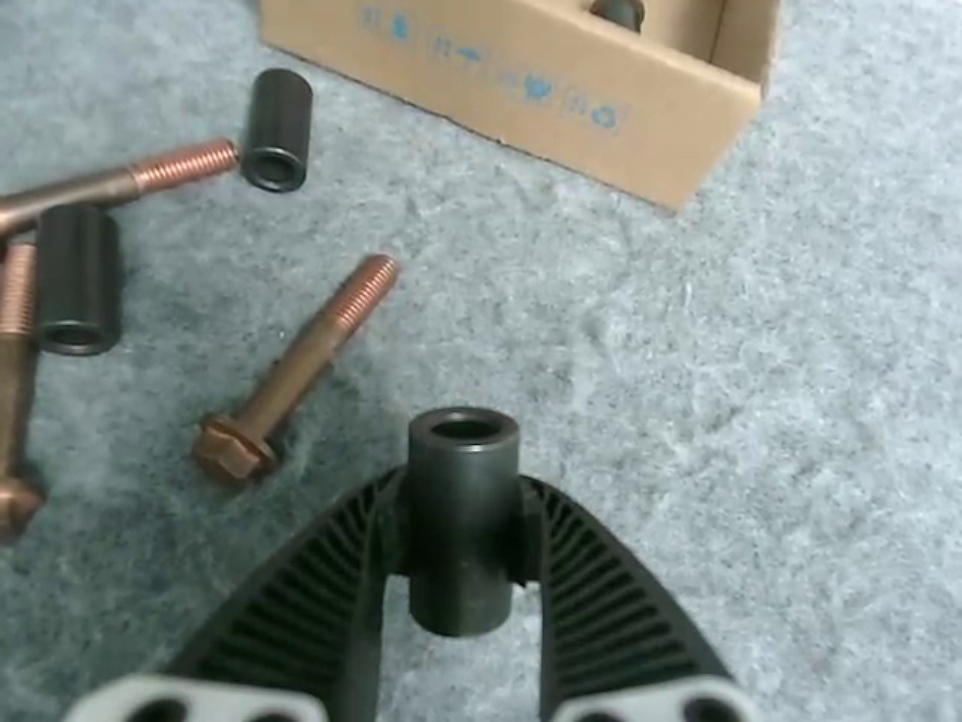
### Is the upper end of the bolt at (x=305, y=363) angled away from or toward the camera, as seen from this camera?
away

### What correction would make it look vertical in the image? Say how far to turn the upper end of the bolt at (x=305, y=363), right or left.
turn it left by 38 degrees

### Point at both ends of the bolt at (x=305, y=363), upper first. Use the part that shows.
(x=389, y=256) and (x=213, y=478)

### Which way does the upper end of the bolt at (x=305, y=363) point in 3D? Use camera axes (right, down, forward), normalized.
(0.41, -0.71, 0.58)

